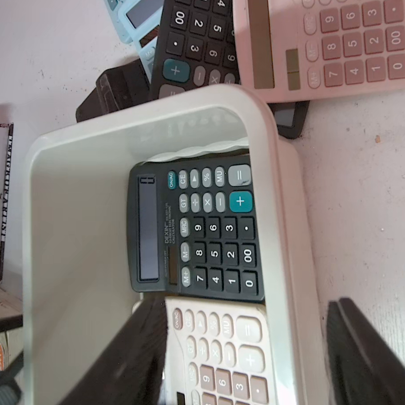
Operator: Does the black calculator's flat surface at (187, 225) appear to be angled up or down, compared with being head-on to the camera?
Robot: down
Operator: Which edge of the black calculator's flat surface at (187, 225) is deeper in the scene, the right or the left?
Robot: left
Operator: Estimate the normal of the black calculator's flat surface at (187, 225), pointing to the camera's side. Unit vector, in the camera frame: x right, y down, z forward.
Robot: [-0.56, 0.11, -0.82]
